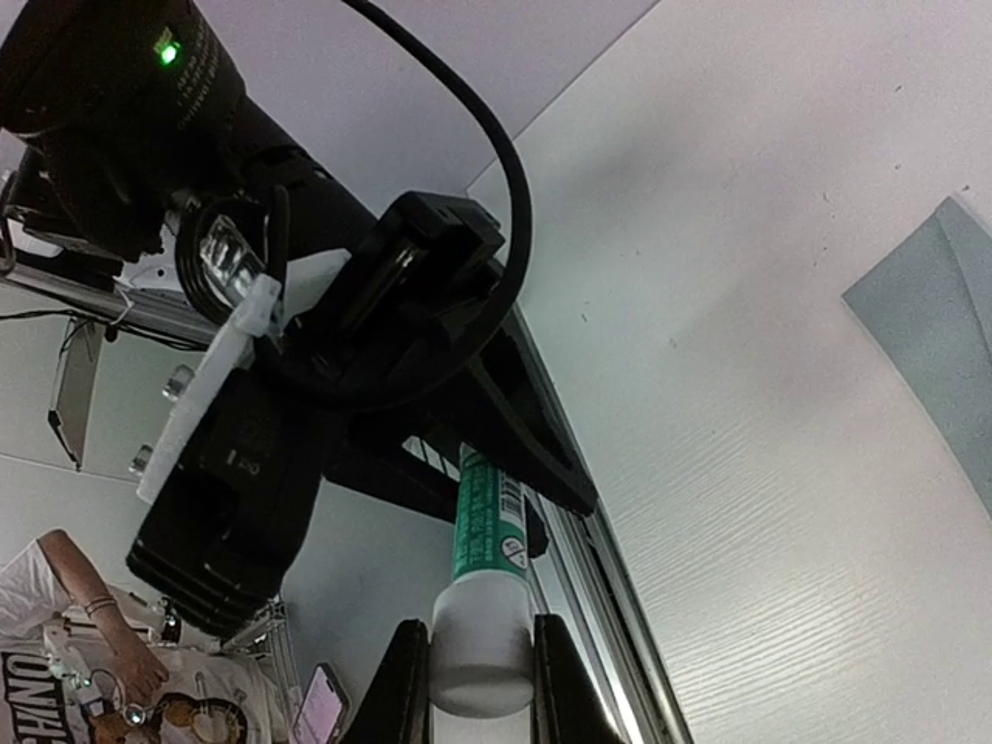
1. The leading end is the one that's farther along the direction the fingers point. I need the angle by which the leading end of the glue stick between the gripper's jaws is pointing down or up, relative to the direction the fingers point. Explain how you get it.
Ends: upper (493, 448); lower (479, 718)
Axis, lower to upper (right, down, forward): x=0.02, y=-0.32, z=0.95
Fingers: x=-0.03, y=-0.44, z=0.90
Result: 8° down
